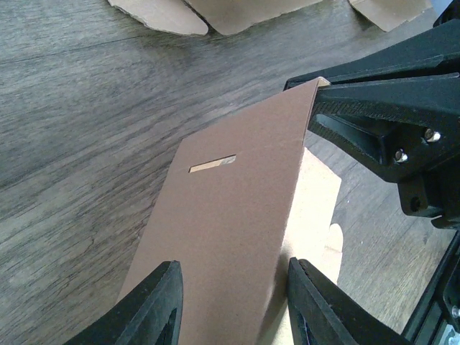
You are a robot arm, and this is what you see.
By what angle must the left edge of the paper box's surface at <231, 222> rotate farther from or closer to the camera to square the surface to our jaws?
turn it closer to the camera by 48 deg

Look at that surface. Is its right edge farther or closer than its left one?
closer

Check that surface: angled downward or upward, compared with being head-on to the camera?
up

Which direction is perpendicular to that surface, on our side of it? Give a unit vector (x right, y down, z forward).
(-0.75, -0.43, -0.50)

